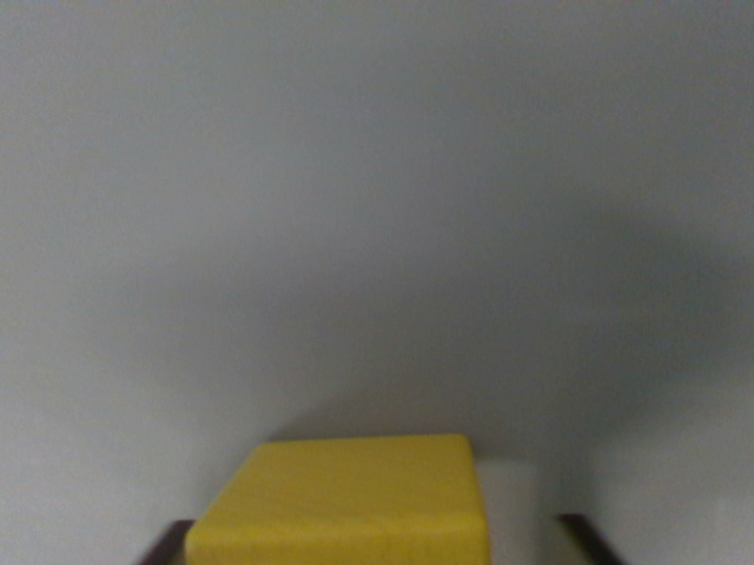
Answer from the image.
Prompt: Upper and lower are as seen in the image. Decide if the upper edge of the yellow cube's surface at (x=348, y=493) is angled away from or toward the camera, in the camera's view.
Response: Away from the camera.

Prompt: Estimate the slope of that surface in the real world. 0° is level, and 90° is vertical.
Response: 89 degrees.

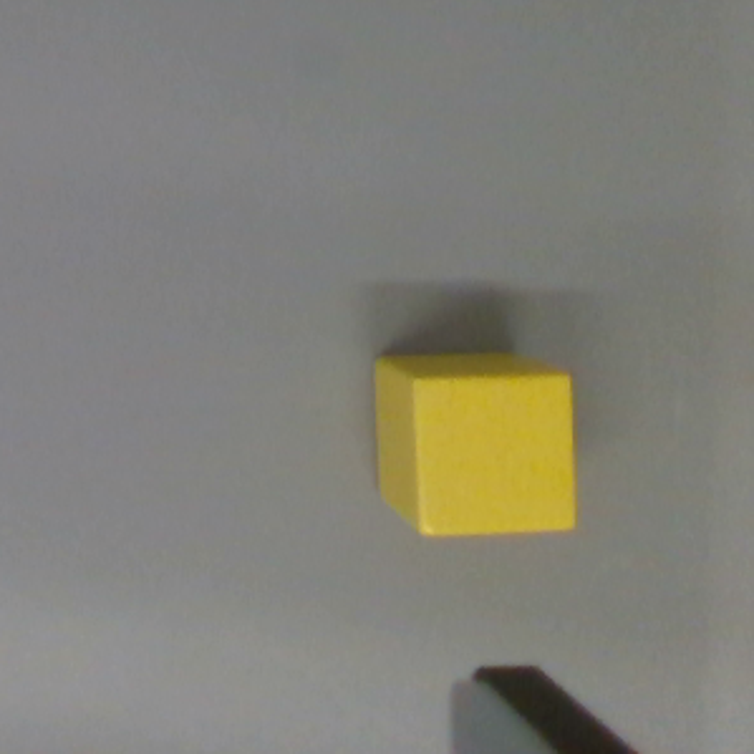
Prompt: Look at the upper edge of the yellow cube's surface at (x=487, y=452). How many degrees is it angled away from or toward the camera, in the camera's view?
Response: Toward the camera by 10 degrees.

